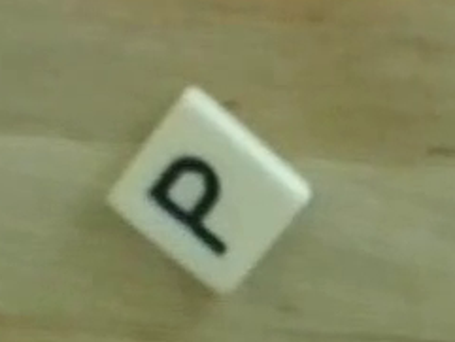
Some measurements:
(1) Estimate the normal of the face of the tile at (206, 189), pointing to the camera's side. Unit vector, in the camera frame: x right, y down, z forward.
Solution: [-0.20, 0.23, -0.95]
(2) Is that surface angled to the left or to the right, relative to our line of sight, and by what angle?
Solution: 12 degrees left
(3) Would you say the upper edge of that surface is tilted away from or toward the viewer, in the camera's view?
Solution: toward
